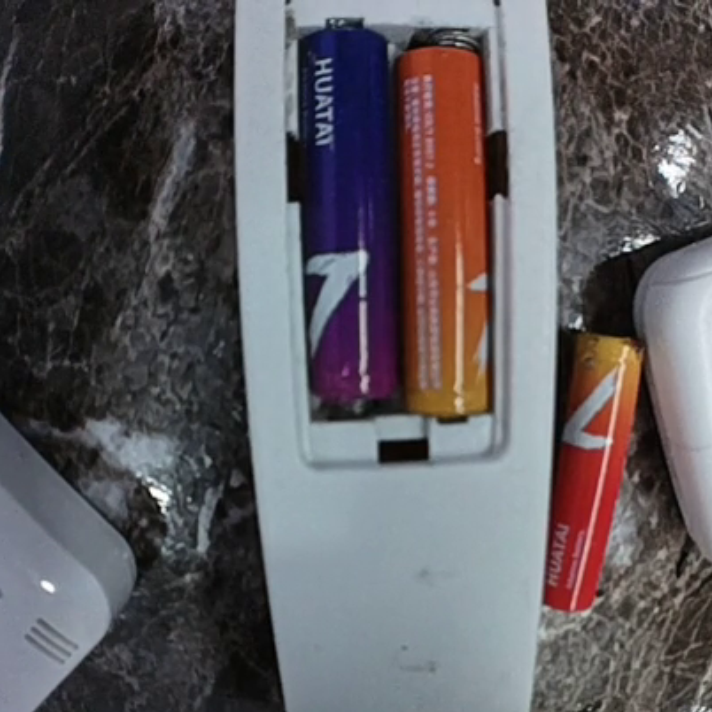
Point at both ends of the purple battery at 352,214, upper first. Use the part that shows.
353,21 and 354,406
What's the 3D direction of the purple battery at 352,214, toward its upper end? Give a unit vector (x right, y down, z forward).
x=-0.02, y=-0.99, z=-0.13
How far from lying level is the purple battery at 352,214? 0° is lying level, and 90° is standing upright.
1 degree
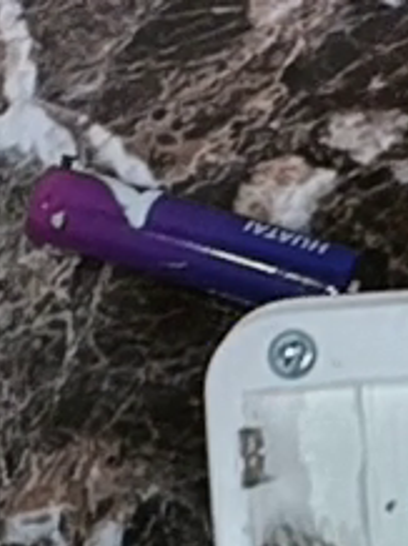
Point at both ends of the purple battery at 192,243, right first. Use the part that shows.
354,287 and 28,206
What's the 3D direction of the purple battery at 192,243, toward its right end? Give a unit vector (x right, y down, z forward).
x=0.92, y=0.26, z=-0.29
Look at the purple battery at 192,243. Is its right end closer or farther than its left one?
Closer
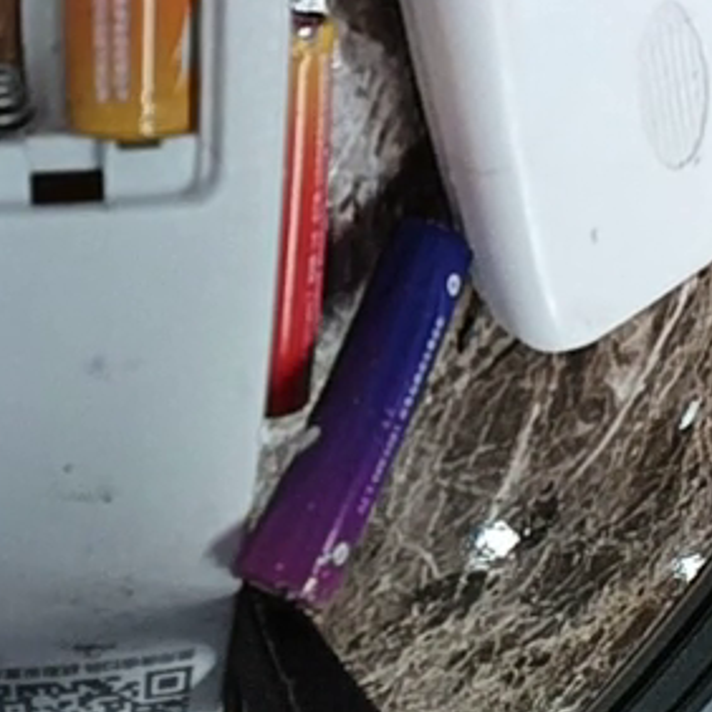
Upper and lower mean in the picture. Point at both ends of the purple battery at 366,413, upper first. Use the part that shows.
438,225 and 282,596
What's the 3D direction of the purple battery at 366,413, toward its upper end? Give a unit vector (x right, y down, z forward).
x=0.36, y=-0.87, z=0.33
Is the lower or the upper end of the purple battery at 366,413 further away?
The upper end
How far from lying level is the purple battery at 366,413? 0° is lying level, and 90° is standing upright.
31 degrees
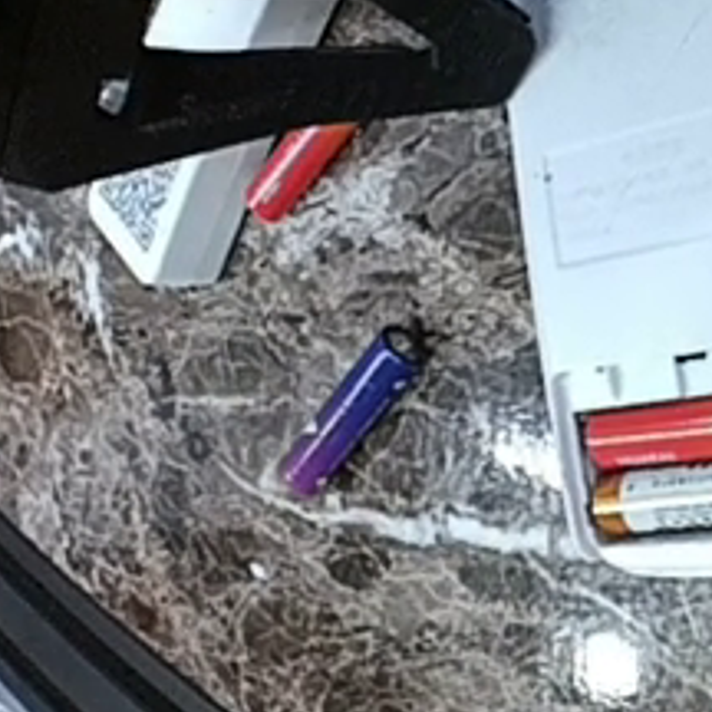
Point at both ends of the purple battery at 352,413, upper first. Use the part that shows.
417,335 and 289,491
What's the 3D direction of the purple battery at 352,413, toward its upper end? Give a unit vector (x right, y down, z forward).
x=0.53, y=-0.64, z=-0.55
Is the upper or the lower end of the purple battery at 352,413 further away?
The lower end
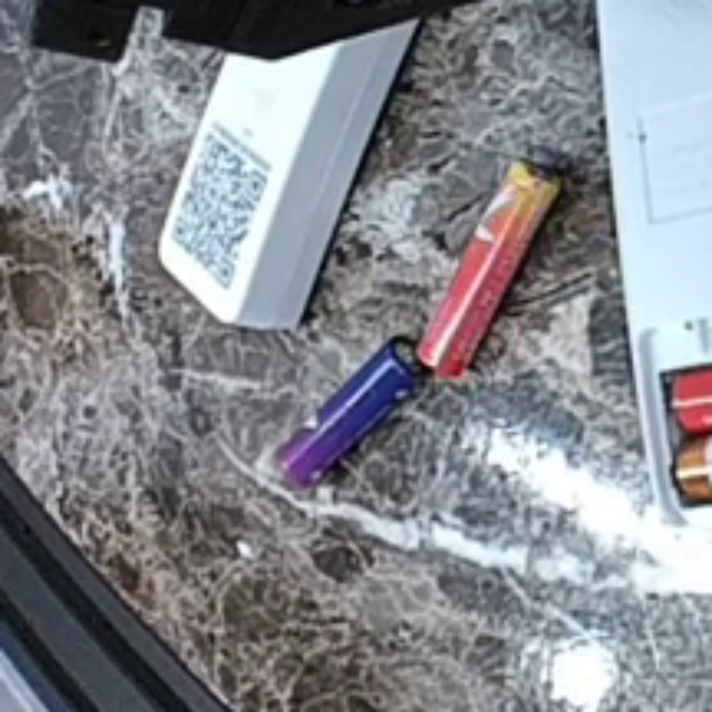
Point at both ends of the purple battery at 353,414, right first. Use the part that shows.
419,351 and 286,477
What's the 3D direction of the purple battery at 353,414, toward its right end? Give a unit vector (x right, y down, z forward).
x=0.59, y=-0.56, z=-0.58
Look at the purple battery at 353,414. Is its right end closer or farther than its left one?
Closer
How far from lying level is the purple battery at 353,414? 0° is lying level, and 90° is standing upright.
1 degree
